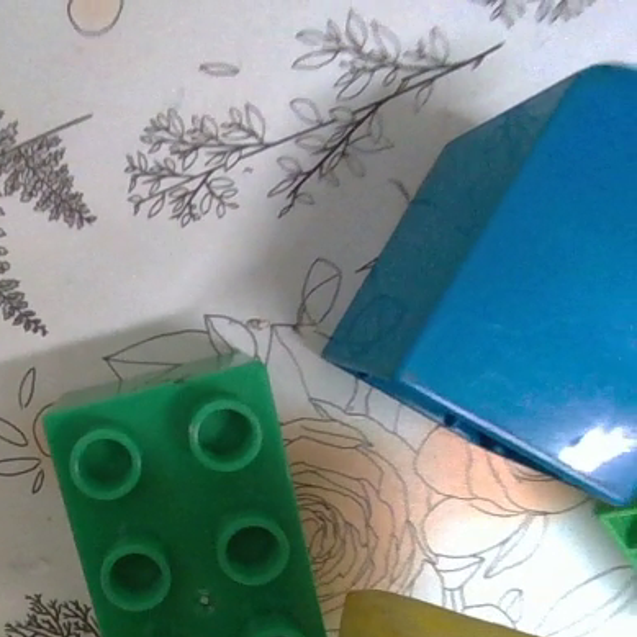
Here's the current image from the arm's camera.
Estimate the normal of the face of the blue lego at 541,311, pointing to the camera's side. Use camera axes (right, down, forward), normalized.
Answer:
[0.23, 0.02, -0.97]
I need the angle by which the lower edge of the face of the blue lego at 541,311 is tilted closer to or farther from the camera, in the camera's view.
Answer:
farther by 1°
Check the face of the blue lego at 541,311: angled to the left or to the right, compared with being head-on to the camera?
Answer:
right
